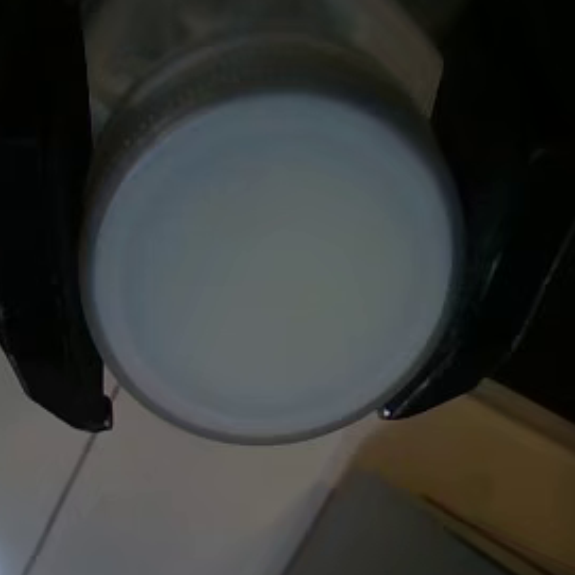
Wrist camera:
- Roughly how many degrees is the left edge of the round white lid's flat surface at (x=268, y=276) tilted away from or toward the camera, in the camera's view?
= toward by 7 deg
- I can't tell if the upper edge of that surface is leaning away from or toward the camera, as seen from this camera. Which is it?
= toward
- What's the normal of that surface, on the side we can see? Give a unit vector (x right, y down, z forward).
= x=0.13, y=0.43, z=-0.89
